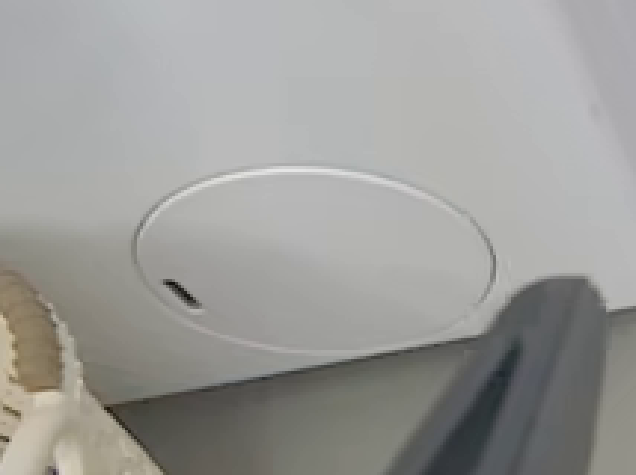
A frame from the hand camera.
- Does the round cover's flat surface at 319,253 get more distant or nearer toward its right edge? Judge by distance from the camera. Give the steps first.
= Normal (right, down, forward): (-0.09, 0.83, -0.54)
Result: nearer
